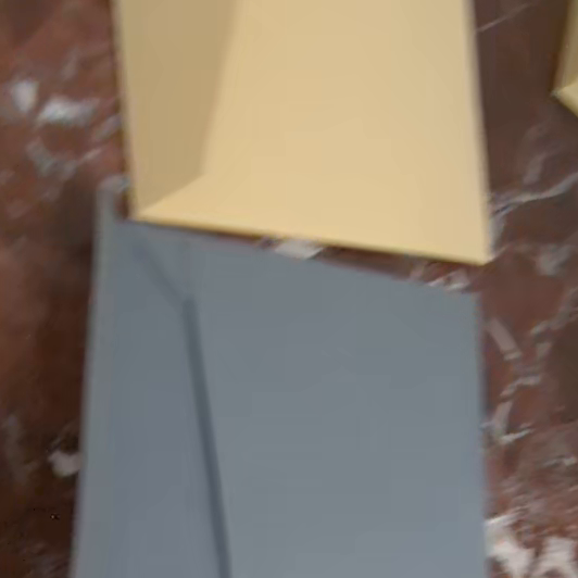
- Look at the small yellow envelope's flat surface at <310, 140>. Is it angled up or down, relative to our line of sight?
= up
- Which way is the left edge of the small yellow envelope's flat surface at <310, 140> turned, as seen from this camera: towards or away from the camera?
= towards the camera
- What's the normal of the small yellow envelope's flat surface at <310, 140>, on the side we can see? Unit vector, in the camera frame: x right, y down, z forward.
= x=0.61, y=-0.37, z=-0.70
